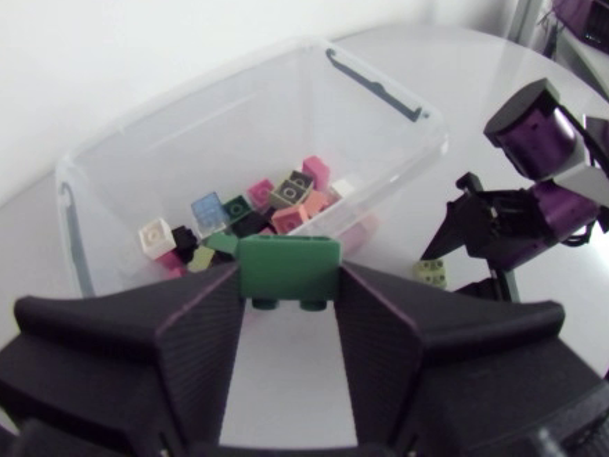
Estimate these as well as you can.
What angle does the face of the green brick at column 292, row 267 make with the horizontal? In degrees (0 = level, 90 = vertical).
37 degrees
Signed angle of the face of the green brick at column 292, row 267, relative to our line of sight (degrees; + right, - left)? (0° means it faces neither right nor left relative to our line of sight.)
1
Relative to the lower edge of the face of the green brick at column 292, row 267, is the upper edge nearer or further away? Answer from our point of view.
Nearer
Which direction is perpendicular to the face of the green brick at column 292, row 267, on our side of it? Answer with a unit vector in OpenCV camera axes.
(0.05, 0.14, -0.99)
